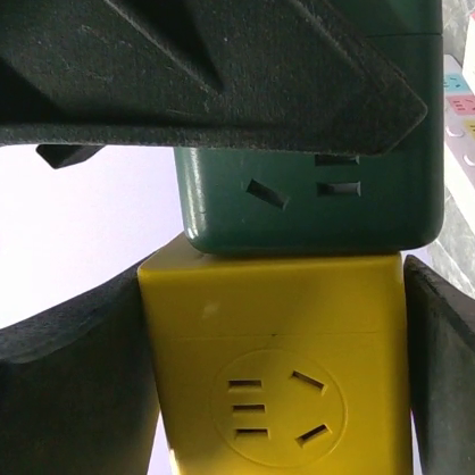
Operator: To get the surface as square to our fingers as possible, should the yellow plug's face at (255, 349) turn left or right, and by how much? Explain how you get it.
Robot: Normal (right, down, forward): x=-0.23, y=0.25, z=-0.94
Fingers: x=0.10, y=-0.81, z=0.57
Result: turn it 6 deg right
